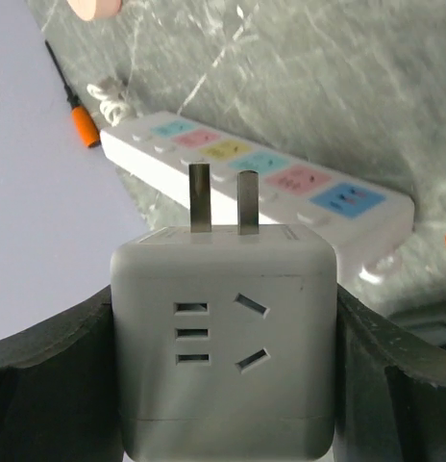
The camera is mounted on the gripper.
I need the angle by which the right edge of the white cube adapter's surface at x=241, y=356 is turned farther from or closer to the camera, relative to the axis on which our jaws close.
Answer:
0 degrees
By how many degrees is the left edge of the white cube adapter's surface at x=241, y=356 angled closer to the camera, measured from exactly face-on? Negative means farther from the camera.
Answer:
-1
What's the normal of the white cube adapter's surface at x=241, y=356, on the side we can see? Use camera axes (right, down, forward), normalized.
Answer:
[-0.07, 0.05, -1.00]
